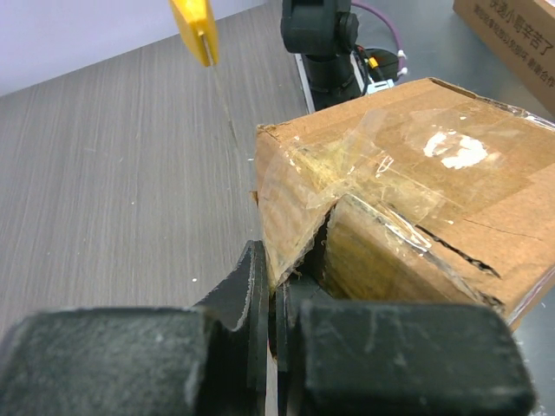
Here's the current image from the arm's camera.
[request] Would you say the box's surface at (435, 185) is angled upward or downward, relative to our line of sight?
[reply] Up
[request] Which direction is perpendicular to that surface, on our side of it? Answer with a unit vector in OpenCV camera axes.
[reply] [0.02, -0.72, -0.70]
